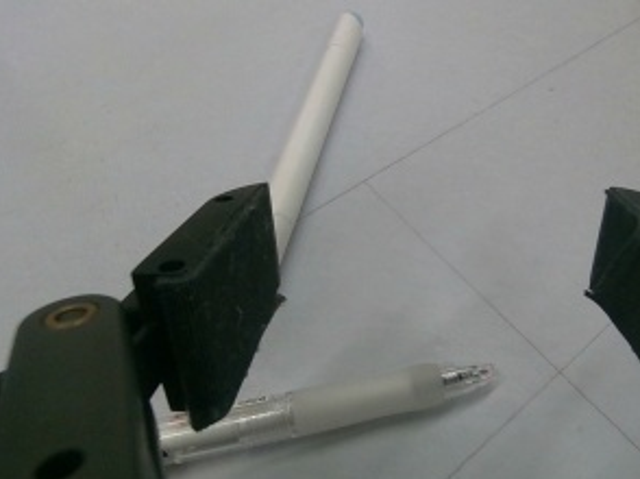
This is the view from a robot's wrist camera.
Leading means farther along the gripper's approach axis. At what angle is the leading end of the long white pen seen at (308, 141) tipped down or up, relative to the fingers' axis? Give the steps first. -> Ends: upper (354, 14); lower (266, 260)
Axis, lower to upper (right, down, forward): x=0.24, y=-0.82, z=0.51
Fingers: x=0.17, y=-0.26, z=0.95
Result: up by 42 degrees
